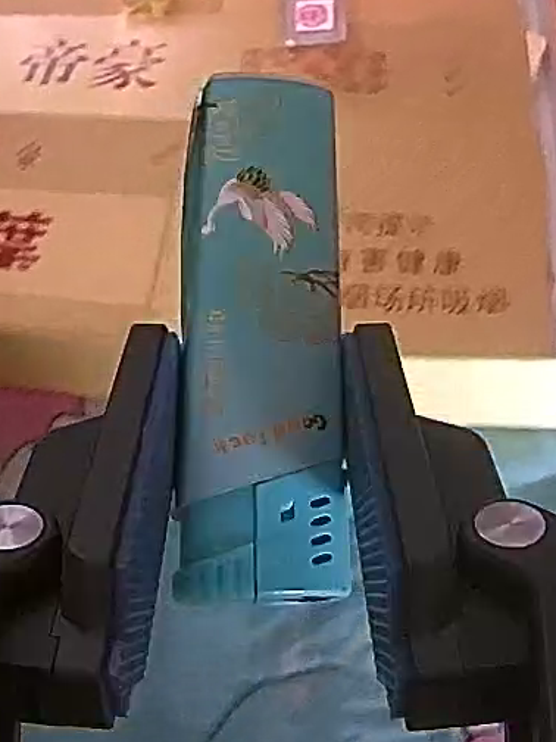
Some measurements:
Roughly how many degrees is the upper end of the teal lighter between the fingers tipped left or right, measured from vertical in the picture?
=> 1 deg left.
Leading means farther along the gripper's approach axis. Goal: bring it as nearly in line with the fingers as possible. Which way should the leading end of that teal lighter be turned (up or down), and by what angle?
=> Turn it 41 deg down.
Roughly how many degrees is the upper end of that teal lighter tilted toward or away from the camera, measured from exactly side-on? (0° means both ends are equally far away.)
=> 22 deg away.
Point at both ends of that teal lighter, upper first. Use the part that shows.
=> (255, 75) and (263, 601)
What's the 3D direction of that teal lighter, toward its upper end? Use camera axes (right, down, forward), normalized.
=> (-0.02, -0.95, 0.32)
